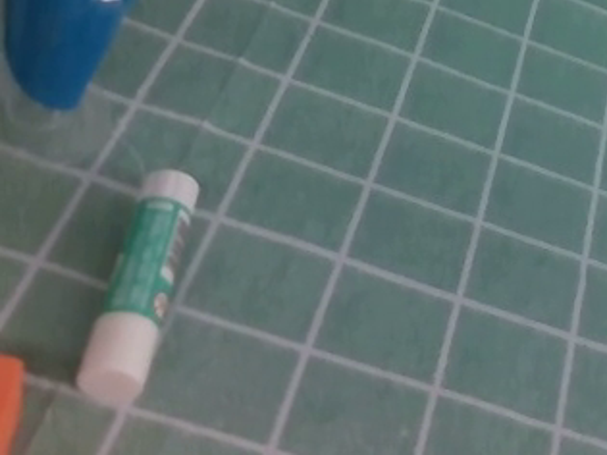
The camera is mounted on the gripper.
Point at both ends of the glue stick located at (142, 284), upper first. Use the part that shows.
(177, 171) and (104, 404)

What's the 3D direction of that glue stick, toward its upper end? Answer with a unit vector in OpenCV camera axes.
x=0.14, y=-0.79, z=0.60

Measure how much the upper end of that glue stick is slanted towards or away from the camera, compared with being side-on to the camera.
33° away

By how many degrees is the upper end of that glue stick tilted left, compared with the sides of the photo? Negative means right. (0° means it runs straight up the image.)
-17

